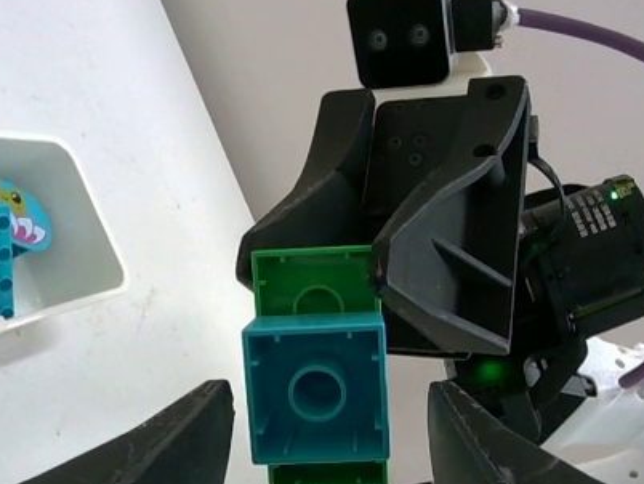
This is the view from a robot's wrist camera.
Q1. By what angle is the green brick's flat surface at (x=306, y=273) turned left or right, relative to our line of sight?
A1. 3° left.

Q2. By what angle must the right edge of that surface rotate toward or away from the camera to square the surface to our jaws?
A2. Turn it 2° toward the camera.

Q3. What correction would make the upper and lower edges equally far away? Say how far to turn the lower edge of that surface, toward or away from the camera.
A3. Turn it 12° toward the camera.

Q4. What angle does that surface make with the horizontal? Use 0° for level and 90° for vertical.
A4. 80°.

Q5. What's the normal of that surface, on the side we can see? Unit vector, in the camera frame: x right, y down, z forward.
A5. (-0.03, 0.16, -0.99)

